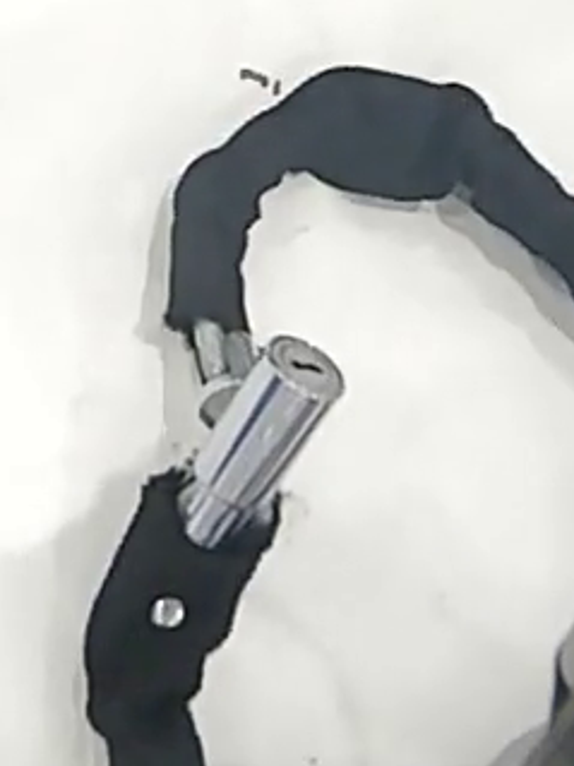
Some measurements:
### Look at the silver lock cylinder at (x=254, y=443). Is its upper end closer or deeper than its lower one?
Closer.

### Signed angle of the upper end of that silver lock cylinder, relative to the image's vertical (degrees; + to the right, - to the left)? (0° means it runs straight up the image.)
29

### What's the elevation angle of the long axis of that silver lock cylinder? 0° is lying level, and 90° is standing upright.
41 degrees.

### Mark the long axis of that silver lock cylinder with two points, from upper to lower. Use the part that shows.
(x=309, y=344) and (x=197, y=545)

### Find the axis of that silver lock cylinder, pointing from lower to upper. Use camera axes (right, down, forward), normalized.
(0.43, -0.76, -0.49)

